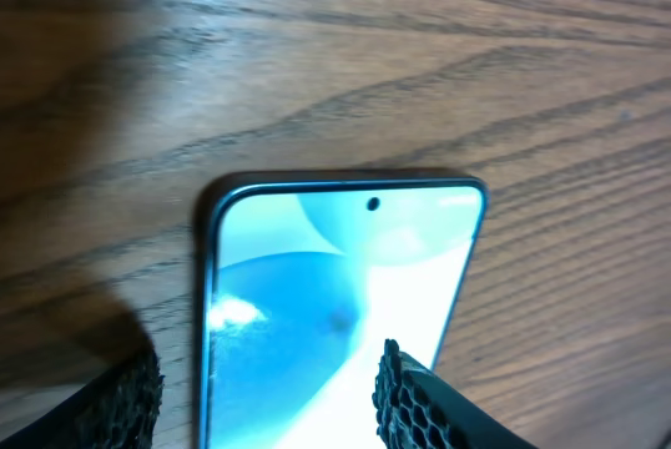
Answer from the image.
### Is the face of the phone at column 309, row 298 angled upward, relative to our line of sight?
No

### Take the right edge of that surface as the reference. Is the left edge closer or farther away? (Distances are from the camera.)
Closer

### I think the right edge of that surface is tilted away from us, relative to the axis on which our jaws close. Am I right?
Yes

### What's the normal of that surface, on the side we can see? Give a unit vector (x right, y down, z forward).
x=0.47, y=0.39, z=-0.79

